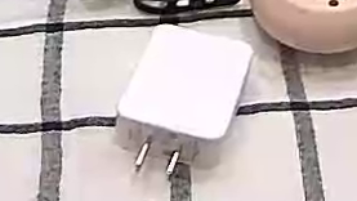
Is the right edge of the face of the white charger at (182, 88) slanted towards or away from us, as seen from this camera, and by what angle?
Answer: Away by 6 deg.
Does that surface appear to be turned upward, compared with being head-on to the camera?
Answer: Yes.
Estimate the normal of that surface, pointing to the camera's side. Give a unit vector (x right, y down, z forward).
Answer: (0.08, -0.60, -0.80)
